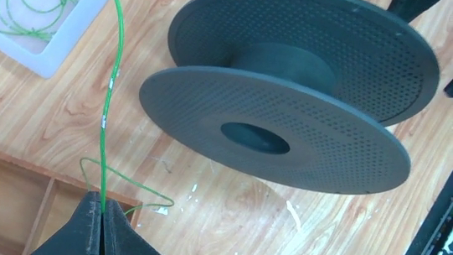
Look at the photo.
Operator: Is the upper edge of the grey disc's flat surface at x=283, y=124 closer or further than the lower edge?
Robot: Closer
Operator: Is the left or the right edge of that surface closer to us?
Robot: Right
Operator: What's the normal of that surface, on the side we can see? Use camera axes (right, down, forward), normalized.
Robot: (-0.37, 0.85, -0.38)
